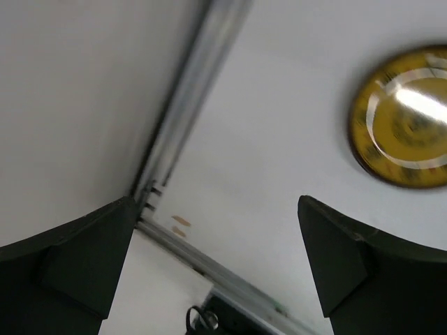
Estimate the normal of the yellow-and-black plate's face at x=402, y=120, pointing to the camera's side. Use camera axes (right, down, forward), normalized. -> x=-0.25, y=0.12, z=-0.96
